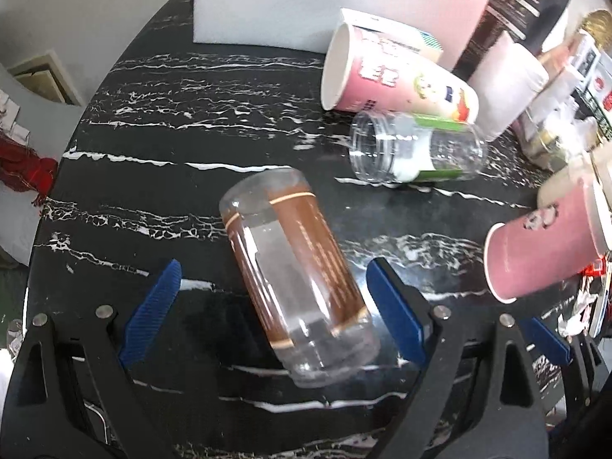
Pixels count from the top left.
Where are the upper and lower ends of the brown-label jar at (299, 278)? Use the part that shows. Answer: (256, 173) and (342, 380)
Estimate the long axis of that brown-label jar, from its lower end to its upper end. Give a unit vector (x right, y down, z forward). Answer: [-0.39, -0.90, 0.18]
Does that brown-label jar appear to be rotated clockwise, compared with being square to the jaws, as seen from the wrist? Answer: No.
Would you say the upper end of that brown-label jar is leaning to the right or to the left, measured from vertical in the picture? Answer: Left.
